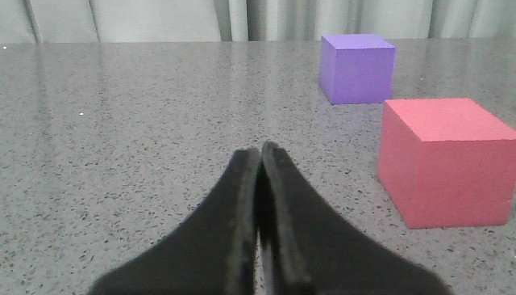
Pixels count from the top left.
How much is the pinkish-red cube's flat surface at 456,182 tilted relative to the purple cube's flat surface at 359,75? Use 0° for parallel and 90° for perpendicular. 3 degrees
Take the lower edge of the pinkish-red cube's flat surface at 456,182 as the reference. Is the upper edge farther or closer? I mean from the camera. closer
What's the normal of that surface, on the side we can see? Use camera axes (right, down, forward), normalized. x=0.02, y=0.49, z=-0.87
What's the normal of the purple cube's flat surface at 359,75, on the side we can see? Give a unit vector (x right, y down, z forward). x=0.08, y=0.50, z=-0.86
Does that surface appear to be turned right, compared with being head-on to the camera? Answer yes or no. yes
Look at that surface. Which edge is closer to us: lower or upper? the upper edge
